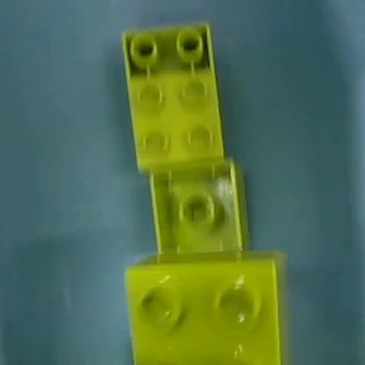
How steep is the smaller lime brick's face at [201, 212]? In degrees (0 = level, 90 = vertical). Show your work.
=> Normal (right, down, forward): x=-0.15, y=-0.20, z=-0.97
Up: x=-0.07, y=-0.16, z=-0.99
Result: 5 degrees
